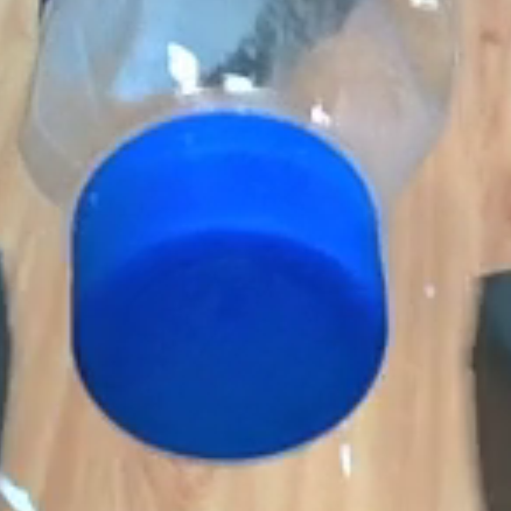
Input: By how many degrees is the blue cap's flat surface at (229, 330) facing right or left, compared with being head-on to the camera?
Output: 2° right
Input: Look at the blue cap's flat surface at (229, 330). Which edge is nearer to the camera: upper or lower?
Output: upper
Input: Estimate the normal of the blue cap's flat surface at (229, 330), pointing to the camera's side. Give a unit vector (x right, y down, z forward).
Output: x=0.05, y=0.56, z=-0.82
